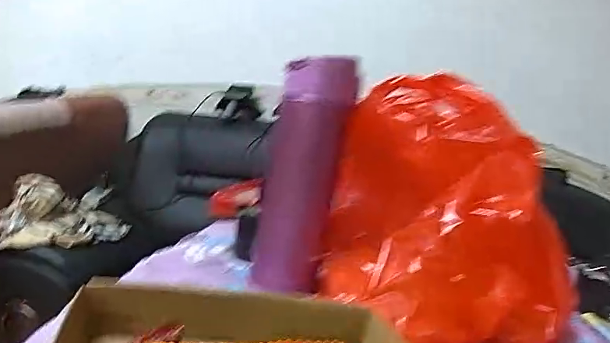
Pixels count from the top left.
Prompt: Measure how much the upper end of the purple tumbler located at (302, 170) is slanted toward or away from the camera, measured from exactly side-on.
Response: away from the camera by 1 degree

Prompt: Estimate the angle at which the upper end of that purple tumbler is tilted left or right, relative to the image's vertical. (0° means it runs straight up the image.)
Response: right by 12 degrees

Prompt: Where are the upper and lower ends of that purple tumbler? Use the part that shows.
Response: (326, 51) and (276, 292)

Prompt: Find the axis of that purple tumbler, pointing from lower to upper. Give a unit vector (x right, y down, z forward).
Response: (0.21, -0.98, 0.02)

